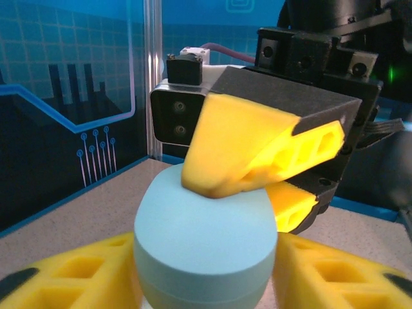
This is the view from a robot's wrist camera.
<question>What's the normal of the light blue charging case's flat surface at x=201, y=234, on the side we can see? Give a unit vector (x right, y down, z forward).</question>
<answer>(0.07, -0.88, -0.47)</answer>
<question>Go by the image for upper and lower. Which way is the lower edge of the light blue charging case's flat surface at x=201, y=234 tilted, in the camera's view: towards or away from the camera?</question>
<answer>towards</answer>
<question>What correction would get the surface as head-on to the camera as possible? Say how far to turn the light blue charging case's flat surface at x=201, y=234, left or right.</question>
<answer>turn it 5° left</answer>
